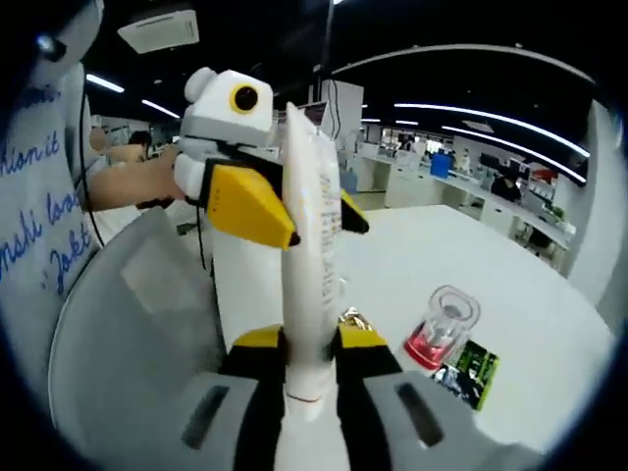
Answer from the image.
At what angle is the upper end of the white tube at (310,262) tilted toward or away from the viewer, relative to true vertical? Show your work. Ends: upper (312,104); lower (309,419)
Axis, lower to upper (right, down, forward): [0.01, -1.00, 0.00]
Up: [0.07, -0.89, -0.46]
Result: Away from the viewer by 27 deg.
